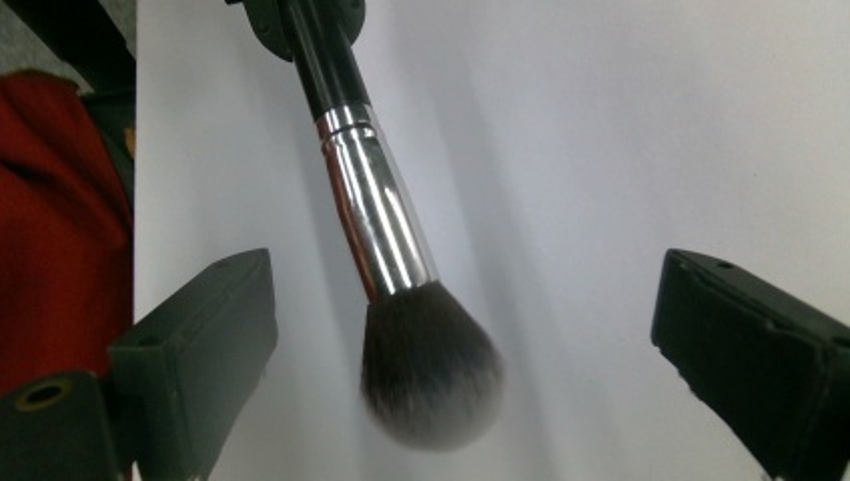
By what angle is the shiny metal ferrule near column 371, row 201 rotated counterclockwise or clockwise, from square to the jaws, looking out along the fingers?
CCW by 21°
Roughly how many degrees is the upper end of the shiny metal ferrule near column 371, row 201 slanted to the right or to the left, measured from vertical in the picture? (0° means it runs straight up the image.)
left by 18°
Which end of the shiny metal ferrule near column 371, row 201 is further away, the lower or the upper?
upper
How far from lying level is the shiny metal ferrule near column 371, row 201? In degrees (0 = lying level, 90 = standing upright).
4°
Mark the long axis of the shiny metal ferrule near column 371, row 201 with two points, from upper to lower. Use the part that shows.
column 341, row 106 and column 401, row 291
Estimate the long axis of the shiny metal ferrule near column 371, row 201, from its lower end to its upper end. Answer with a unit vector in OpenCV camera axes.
[-0.32, -0.94, 0.14]
